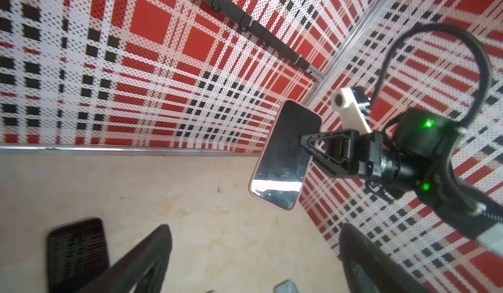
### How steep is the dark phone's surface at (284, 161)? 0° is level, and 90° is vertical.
50 degrees

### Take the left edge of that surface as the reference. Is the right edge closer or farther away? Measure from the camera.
farther away

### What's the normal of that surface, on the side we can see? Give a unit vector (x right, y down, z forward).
(0.18, -0.14, -0.97)

